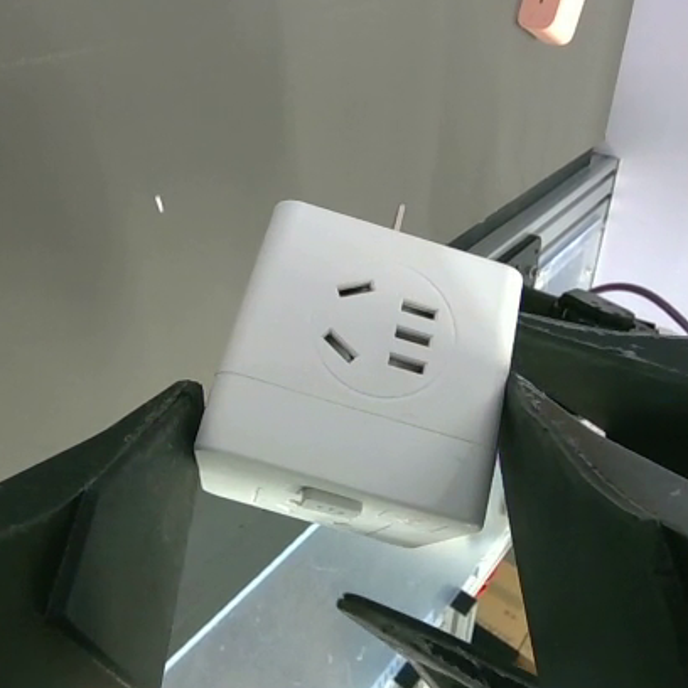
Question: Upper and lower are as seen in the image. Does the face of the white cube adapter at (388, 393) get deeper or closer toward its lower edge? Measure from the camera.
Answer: closer

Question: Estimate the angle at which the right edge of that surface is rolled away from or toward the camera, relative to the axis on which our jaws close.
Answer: 11 degrees away

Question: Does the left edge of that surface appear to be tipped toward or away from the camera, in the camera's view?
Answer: toward

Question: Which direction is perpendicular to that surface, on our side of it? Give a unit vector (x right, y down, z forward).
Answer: [0.18, -0.37, -0.91]

